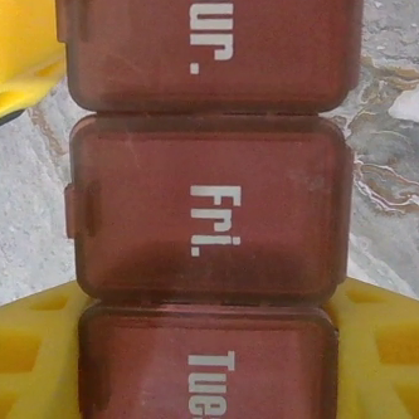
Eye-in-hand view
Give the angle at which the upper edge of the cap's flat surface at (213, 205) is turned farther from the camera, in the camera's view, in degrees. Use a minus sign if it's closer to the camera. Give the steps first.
Normal (right, down, forward): [-0.06, 0.31, -0.95]
Result: -18

